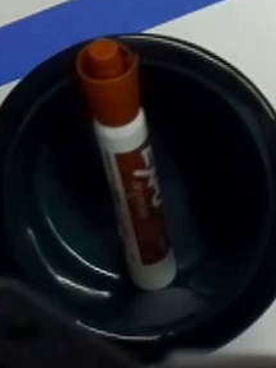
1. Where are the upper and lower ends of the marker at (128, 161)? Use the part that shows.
(99, 39) and (159, 288)
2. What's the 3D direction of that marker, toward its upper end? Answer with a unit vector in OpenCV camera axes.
x=-0.15, y=-0.63, z=-0.76
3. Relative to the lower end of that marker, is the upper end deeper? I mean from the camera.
nope
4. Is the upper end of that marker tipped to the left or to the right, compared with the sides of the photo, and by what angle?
14 degrees left
